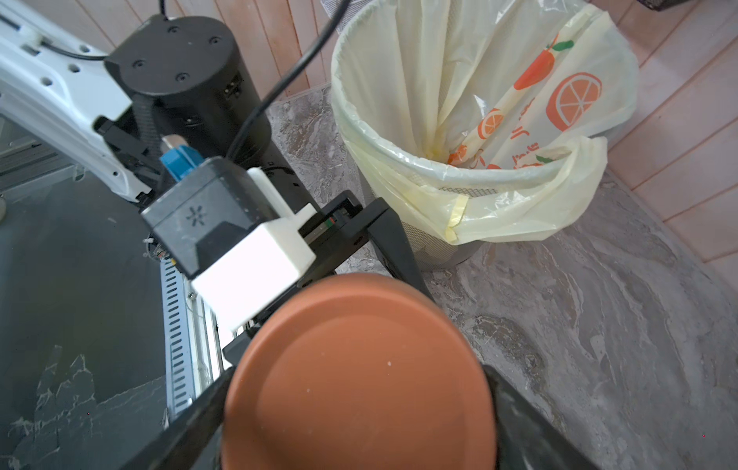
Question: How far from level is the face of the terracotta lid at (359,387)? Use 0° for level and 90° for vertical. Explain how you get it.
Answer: Normal (right, down, forward): x=0.03, y=-0.01, z=-1.00
Up: x=-0.06, y=-0.41, z=-0.91
Result: 24 degrees

